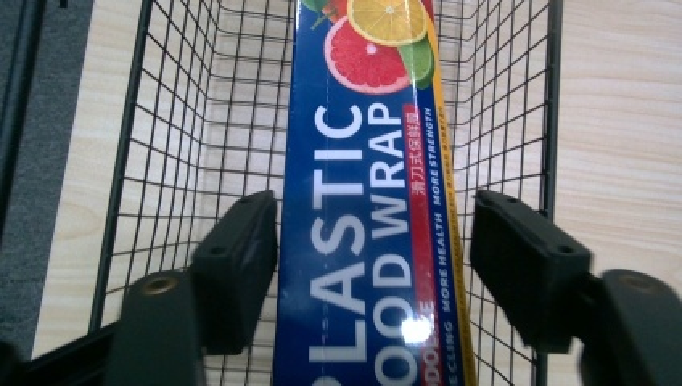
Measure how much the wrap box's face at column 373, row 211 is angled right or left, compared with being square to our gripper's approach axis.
right by 4°
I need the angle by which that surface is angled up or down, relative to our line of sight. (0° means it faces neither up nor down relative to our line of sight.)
up by 15°
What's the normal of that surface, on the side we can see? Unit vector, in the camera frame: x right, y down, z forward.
x=0.05, y=-0.31, z=-0.95
